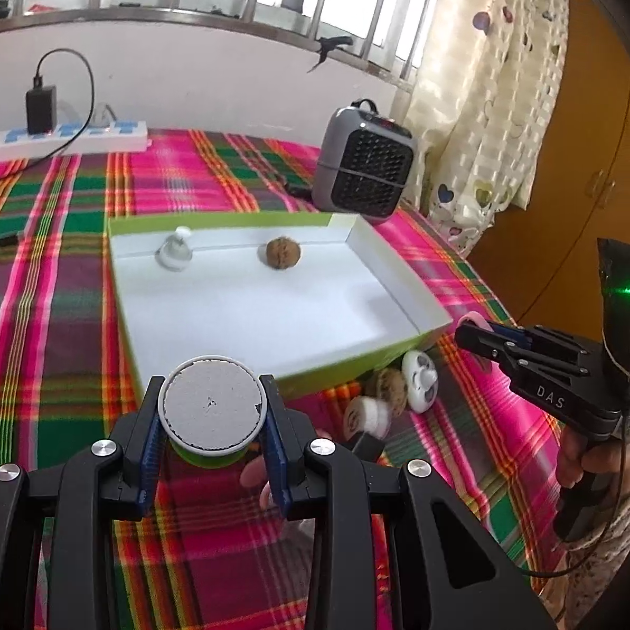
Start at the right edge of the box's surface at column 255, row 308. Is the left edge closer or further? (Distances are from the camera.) Closer.
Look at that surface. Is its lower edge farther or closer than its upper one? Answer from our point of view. Closer.
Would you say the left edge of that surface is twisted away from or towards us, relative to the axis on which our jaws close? Towards.
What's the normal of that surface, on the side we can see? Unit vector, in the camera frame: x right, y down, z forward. x=0.39, y=-0.65, z=-0.65
